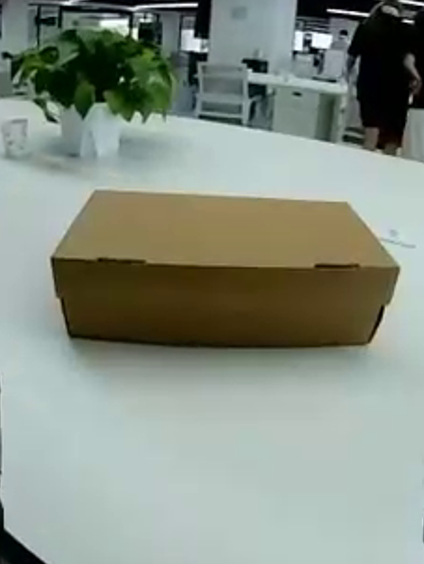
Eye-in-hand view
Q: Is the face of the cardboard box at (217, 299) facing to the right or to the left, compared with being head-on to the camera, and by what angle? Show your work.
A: Normal (right, down, forward): x=0.02, y=0.58, z=-0.81
Result: Right by 2°.
